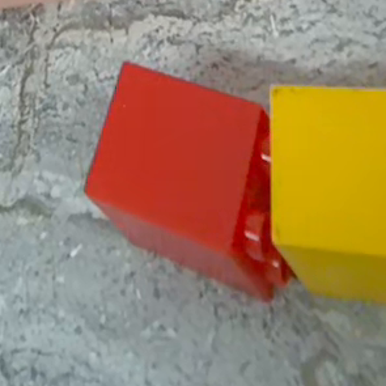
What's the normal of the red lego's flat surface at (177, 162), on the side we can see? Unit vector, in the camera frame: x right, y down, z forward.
[-0.30, -0.31, -0.90]
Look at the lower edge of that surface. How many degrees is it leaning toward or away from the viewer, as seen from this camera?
toward the viewer by 20°
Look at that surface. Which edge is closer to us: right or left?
the right edge
